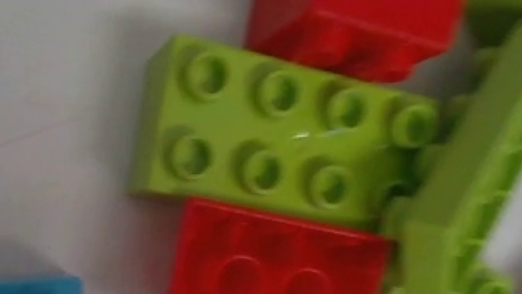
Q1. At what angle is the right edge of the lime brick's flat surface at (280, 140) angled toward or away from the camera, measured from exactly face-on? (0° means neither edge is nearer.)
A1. Away by 26°

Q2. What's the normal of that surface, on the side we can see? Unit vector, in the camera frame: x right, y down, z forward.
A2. [0.41, -0.12, -0.91]

